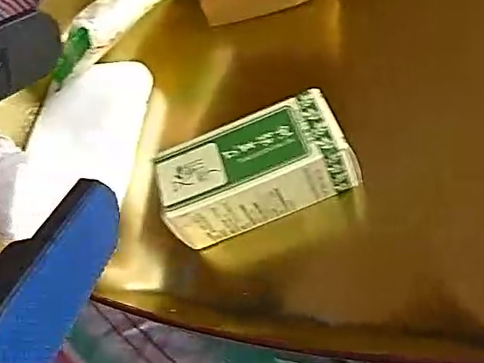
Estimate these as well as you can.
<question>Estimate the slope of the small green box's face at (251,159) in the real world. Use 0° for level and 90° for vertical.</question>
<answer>3°</answer>
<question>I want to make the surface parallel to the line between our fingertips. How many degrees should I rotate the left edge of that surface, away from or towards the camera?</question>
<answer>turn it 10° towards the camera</answer>
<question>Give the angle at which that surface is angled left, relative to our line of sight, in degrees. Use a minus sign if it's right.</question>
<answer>20</answer>
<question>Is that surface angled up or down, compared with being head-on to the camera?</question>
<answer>up</answer>
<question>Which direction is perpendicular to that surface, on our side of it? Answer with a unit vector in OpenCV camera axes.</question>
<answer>[-0.32, -0.47, -0.83]</answer>
